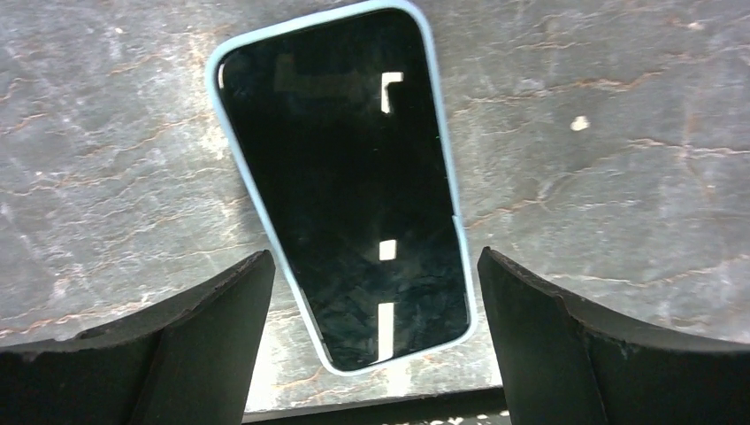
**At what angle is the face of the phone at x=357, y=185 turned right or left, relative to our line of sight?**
6° right.

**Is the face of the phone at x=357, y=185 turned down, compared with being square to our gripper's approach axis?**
No.

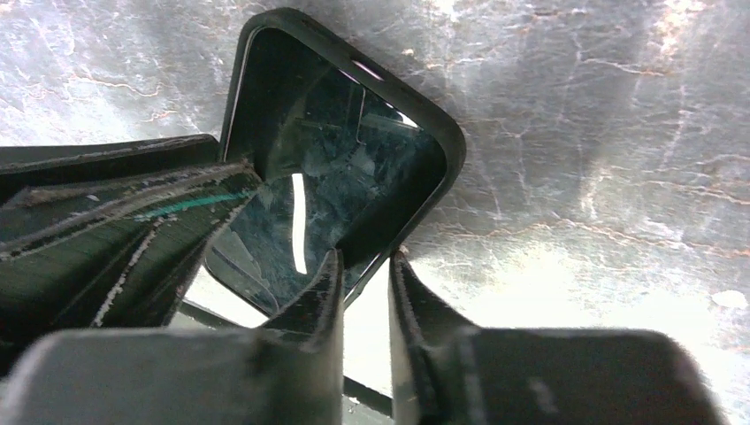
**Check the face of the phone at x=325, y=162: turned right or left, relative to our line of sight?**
Left.

